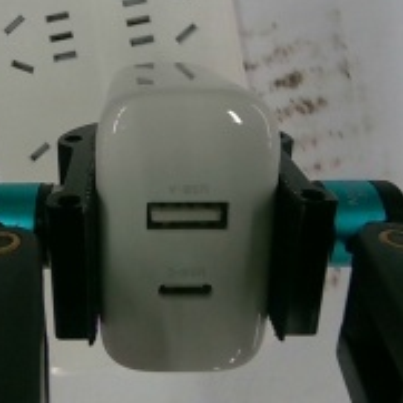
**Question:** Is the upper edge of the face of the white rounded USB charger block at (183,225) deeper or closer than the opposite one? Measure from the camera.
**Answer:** closer

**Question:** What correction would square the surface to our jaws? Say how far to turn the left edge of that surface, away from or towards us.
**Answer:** 0 deg

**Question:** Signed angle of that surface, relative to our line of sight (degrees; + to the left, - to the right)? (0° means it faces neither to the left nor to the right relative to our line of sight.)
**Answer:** -8

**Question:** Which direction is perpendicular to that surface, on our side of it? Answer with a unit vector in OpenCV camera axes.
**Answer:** x=0.16, y=0.34, z=-0.93

